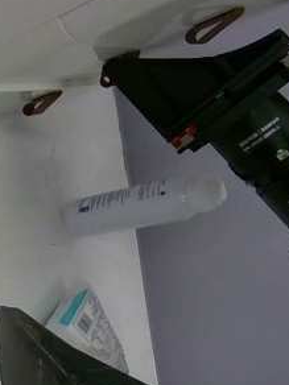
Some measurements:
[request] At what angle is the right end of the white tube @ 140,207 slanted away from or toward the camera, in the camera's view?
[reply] Toward the camera by 23°
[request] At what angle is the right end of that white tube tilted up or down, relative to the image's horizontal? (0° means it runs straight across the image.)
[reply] Up by 11°
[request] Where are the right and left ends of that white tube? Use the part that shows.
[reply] 226,190 and 63,222
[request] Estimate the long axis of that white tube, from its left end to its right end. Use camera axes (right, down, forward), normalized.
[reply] [0.91, -0.19, -0.37]
